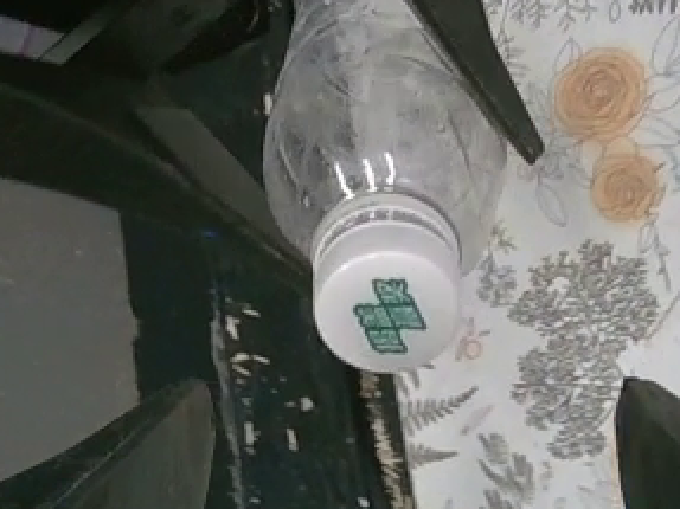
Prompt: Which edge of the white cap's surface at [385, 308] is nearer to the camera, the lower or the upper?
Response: the upper edge

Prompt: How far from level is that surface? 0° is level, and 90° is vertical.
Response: 47 degrees

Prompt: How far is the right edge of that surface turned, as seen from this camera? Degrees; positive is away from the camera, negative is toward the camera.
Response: 0

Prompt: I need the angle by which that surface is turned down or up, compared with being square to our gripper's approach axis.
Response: up by 21 degrees

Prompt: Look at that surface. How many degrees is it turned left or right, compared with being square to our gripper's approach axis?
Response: right by 2 degrees

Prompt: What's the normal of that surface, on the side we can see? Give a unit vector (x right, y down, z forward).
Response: [-0.04, 0.46, -0.89]

